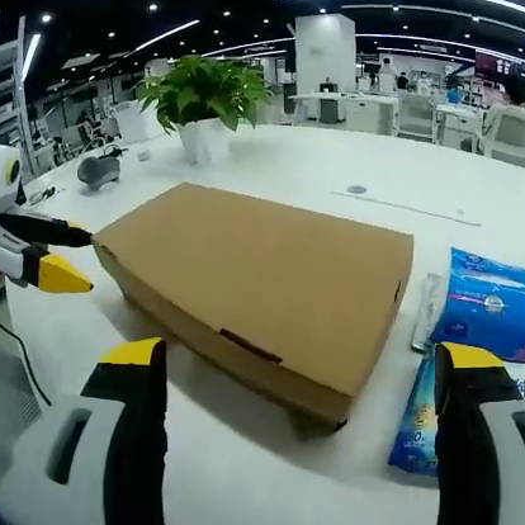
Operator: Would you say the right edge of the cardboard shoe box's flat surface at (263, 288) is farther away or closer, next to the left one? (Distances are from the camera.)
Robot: closer
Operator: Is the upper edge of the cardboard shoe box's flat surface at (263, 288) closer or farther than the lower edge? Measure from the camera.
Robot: farther
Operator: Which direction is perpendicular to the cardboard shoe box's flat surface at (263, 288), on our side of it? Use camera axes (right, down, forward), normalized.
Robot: [-0.13, -0.77, -0.63]
